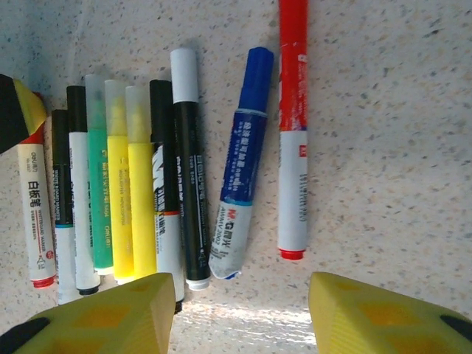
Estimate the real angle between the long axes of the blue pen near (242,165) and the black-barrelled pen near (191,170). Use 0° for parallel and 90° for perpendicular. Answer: 13 deg.
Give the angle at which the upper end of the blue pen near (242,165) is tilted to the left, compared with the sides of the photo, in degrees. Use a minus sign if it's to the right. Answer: -9
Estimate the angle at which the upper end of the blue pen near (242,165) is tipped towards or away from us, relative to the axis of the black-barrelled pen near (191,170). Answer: 1 deg towards.
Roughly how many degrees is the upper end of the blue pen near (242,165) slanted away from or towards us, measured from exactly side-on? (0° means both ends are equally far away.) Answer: 2 deg towards.
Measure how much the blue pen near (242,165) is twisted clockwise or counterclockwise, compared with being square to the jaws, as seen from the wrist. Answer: 11 deg CW.
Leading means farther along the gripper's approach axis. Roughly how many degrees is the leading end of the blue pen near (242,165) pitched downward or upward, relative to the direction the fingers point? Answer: 68 deg up.
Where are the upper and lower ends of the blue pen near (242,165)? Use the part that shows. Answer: (262,47) and (224,279)
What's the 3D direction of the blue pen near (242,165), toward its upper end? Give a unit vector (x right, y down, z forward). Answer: (0.16, -0.98, -0.07)
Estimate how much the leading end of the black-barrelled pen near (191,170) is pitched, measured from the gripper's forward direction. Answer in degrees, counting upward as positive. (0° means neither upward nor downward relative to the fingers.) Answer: 67
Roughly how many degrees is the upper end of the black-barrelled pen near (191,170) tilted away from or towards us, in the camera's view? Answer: 0 deg.
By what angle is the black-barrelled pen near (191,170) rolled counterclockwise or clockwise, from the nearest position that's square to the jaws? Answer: 4 deg CCW.
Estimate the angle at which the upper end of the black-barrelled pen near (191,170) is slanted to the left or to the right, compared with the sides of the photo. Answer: 4 deg left.
